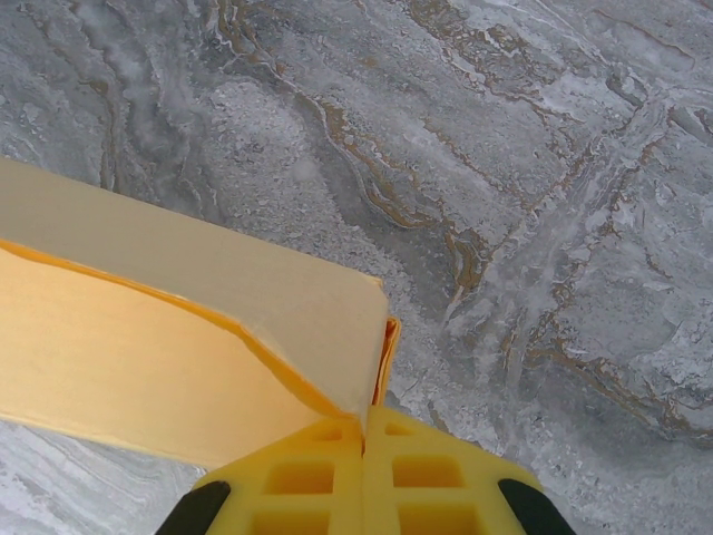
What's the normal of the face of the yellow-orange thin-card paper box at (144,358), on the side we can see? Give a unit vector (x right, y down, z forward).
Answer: [0.00, 0.00, -1.00]
